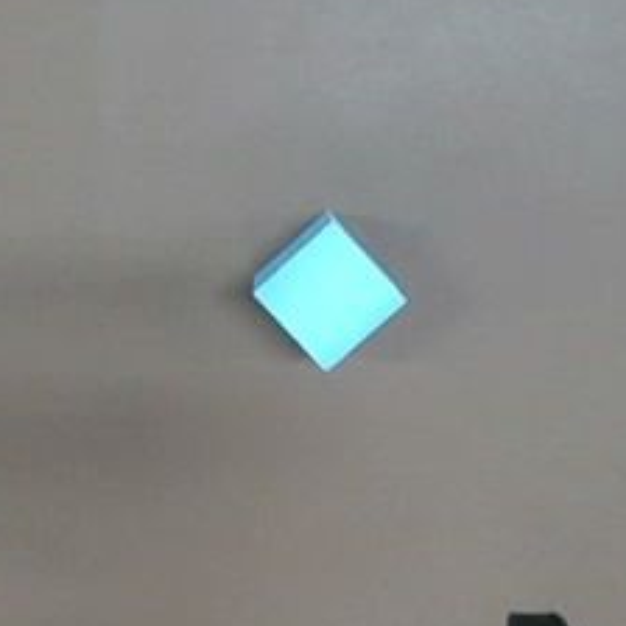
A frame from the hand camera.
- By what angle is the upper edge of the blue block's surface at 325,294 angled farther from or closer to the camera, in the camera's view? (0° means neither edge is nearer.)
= 9° closer
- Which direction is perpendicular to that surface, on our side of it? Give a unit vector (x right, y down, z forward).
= (0.02, 0.18, -0.98)
